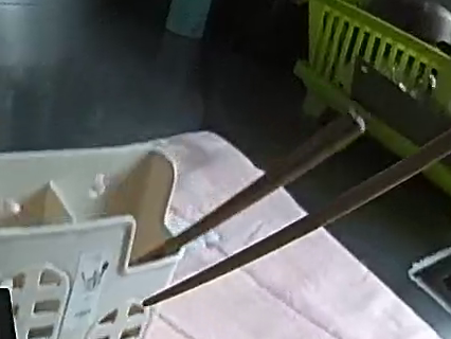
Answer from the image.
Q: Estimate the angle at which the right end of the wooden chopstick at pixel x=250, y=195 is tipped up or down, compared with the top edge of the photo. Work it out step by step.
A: Ends: right x=361, y=118; left x=135, y=267
Result: 33° up
